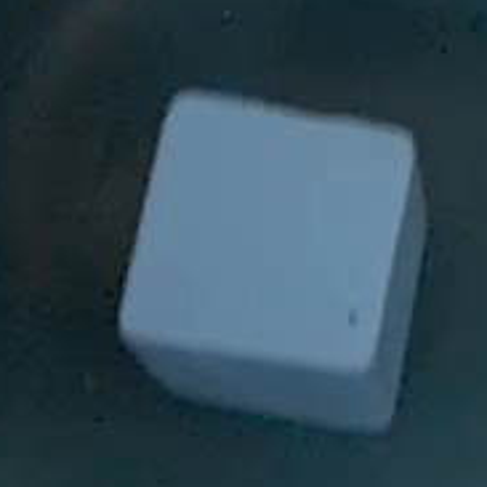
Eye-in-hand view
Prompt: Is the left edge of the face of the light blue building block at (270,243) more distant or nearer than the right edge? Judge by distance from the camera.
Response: more distant

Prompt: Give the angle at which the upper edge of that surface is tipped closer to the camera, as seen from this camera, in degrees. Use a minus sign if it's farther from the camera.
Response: -19

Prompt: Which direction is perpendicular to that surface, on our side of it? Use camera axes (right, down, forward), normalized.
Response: x=-0.16, y=-0.33, z=-0.93

